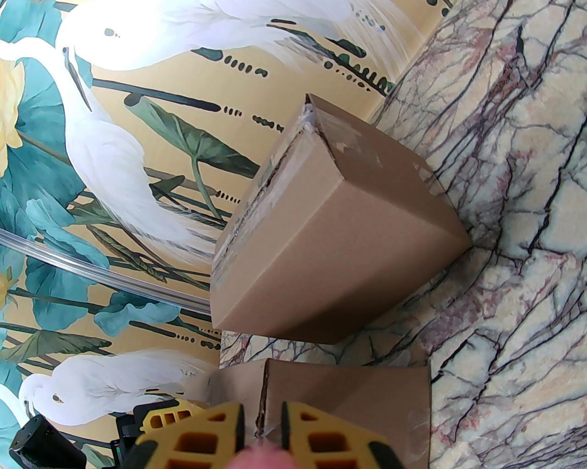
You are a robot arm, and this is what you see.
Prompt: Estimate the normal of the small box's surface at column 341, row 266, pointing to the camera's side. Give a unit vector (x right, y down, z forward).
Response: [0.09, 0.75, -0.65]

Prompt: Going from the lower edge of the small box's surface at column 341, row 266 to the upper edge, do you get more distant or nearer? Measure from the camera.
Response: nearer

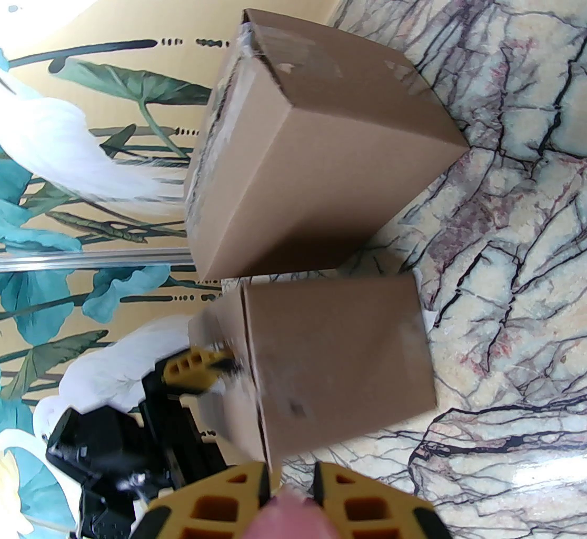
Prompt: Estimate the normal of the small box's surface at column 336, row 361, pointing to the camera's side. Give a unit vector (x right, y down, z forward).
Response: [0.36, -0.23, -0.90]

